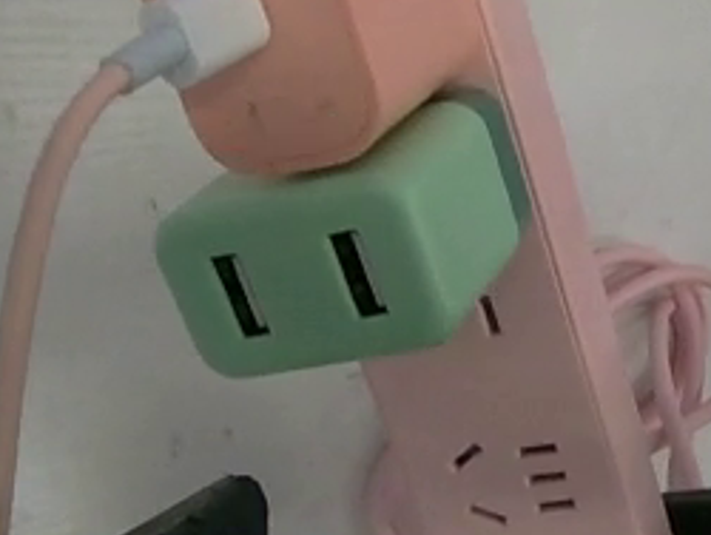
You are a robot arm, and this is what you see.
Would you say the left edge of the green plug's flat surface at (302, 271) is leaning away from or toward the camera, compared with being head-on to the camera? away from the camera
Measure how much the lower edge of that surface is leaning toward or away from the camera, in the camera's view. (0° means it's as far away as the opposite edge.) 25° away from the camera
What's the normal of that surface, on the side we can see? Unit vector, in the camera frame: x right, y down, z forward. (-0.36, 0.39, -0.85)
